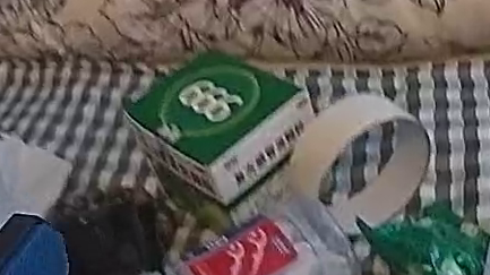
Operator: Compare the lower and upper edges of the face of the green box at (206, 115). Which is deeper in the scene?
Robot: upper
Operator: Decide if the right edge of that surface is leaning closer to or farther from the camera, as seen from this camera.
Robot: closer
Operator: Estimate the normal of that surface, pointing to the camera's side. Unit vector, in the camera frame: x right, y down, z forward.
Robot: [-0.27, -0.71, -0.65]
